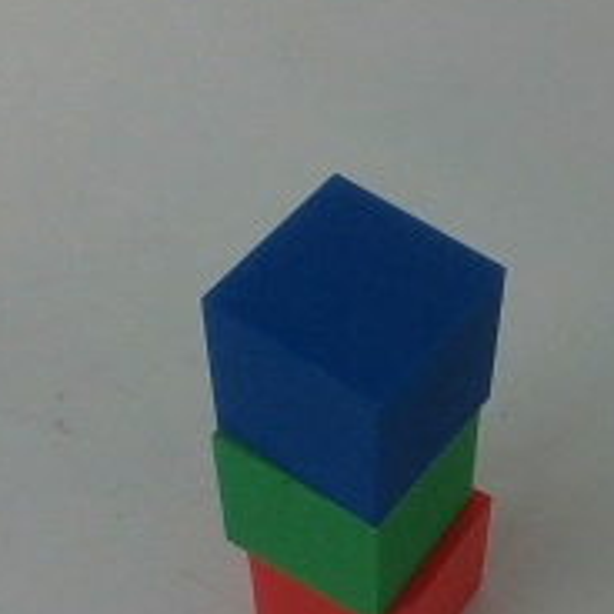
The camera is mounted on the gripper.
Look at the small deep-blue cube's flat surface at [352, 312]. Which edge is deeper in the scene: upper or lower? Upper
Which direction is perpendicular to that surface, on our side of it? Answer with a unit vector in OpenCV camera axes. (-0.01, -0.59, -0.81)
